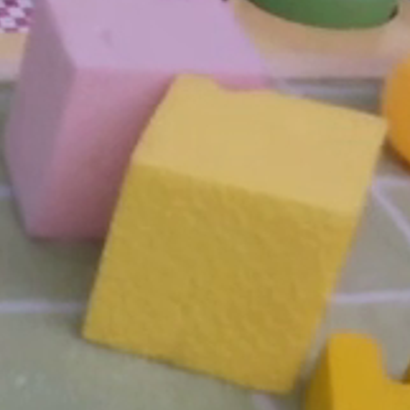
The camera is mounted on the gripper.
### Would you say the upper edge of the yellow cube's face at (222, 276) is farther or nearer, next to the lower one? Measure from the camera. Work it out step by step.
Normal (right, down, forward): [-0.18, 0.44, -0.88]
Result: Nearer

